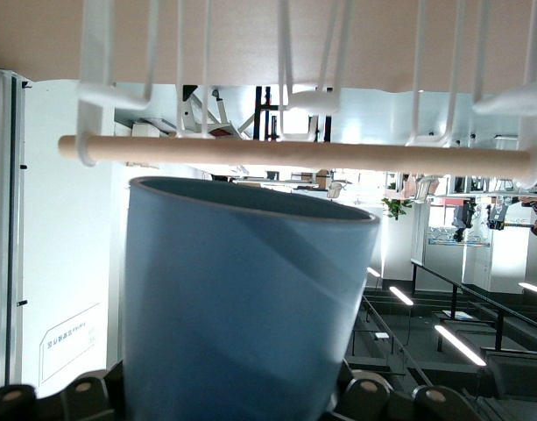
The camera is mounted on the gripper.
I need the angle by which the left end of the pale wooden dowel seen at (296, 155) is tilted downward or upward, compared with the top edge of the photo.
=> 2 deg upward
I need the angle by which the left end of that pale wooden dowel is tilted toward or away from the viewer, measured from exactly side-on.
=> 2 deg away from the viewer
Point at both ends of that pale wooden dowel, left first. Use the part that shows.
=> (88, 147) and (532, 165)
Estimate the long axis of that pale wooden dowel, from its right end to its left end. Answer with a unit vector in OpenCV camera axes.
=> x=-0.99, y=-0.06, z=0.10
